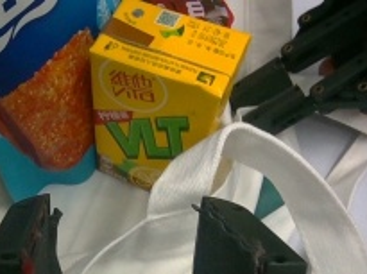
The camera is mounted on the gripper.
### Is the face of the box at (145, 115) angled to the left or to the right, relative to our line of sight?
to the left

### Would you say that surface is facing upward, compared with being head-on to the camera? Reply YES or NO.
NO

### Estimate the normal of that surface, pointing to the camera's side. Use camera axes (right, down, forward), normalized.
[-0.33, 0.71, -0.62]

